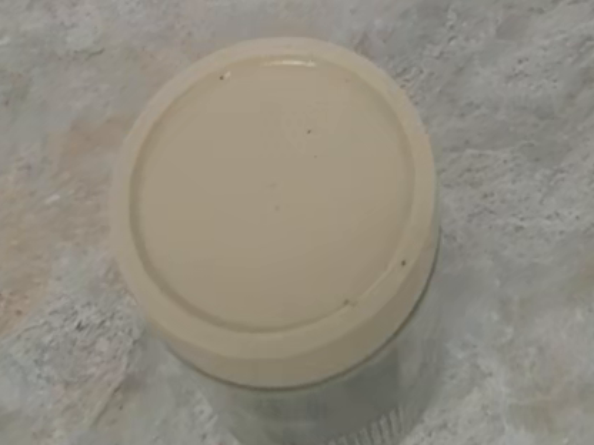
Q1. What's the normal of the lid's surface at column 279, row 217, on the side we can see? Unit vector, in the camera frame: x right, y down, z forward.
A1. (-0.15, -0.40, -0.90)

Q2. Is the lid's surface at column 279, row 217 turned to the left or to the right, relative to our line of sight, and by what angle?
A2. To the left by 11°.

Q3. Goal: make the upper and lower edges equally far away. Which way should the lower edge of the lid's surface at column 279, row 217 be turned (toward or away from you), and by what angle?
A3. Turn it away from me by 24°.

